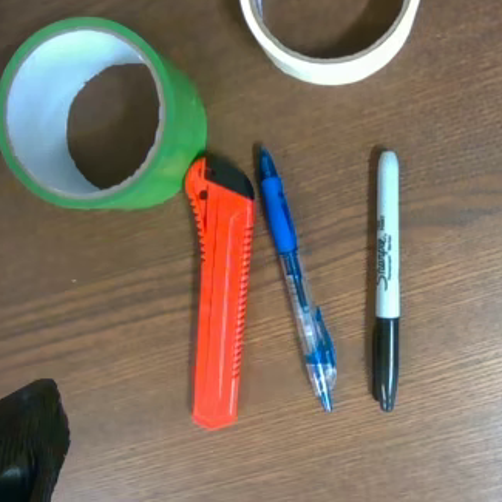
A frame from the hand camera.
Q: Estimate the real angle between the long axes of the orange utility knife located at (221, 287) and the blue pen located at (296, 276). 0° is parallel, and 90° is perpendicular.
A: 19 degrees
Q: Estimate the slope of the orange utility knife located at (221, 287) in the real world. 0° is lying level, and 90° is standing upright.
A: 4 degrees
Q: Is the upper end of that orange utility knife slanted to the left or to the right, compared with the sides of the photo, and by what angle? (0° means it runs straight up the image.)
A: 2 degrees right
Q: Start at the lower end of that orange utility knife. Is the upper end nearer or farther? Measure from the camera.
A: nearer
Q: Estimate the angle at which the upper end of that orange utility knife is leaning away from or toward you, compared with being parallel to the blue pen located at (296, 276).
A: 6 degrees toward
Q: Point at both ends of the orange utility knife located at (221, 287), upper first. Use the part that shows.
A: (225, 155) and (217, 428)
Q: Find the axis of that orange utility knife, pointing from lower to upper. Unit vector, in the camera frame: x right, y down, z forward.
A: x=0.03, y=-0.99, z=-0.15
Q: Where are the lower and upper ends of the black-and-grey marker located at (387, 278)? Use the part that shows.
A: (384, 411) and (389, 152)
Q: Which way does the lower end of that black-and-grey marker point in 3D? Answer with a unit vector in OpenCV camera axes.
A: x=-0.01, y=1.00, z=0.08
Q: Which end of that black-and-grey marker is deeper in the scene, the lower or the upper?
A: lower
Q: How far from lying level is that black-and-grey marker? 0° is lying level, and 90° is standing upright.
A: 0 degrees
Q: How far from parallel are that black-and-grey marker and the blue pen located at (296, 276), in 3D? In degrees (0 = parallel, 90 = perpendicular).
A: 16 degrees
